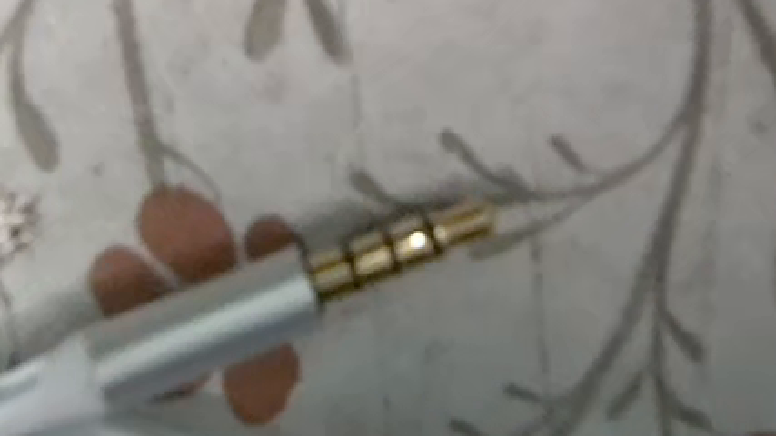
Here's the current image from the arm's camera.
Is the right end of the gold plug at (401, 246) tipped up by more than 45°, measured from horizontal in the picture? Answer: no
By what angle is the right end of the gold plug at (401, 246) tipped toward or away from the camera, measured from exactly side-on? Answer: 11° toward
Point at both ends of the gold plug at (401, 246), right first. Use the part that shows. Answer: (492, 209) and (311, 283)
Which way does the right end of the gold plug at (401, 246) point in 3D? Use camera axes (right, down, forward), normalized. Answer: x=0.92, y=-0.35, z=-0.19
